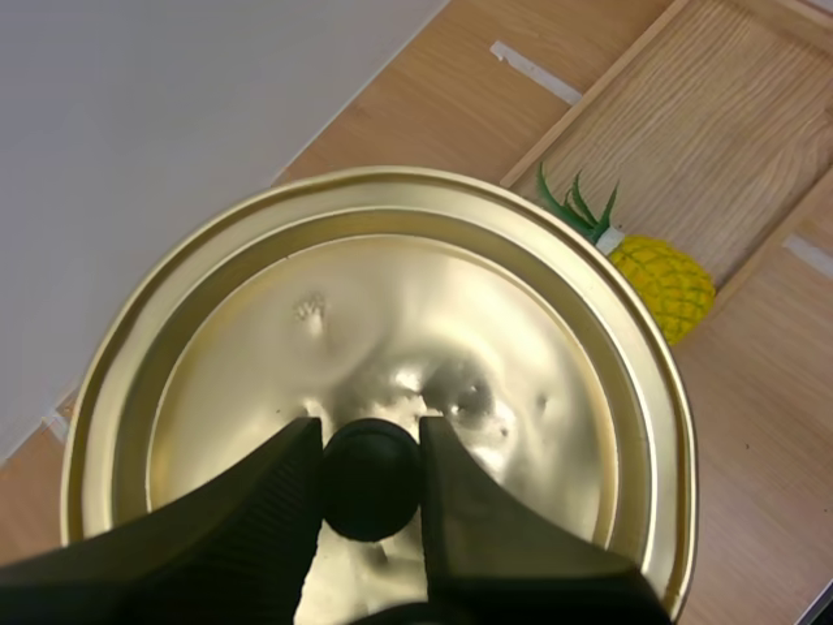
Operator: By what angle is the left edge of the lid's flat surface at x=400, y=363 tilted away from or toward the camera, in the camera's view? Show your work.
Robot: Normal (right, down, forward): [-0.06, -0.10, -0.99]
Result: Away by 5 degrees
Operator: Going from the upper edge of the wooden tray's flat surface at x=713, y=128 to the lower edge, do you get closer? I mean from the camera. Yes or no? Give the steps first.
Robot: Normal (right, down, forward): [-0.18, -0.21, -0.96]
Result: Yes
